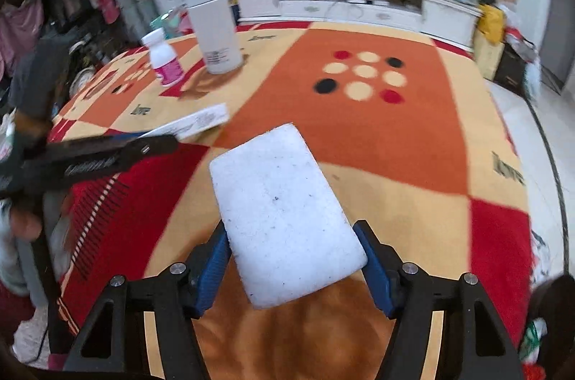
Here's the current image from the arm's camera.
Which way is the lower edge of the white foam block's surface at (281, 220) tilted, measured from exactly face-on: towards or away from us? towards us
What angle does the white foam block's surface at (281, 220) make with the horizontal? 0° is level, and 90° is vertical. 7 degrees
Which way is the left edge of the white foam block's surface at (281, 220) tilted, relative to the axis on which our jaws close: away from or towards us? away from us
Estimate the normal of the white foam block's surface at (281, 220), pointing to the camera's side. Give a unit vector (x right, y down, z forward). x=-0.15, y=-0.38, z=-0.91
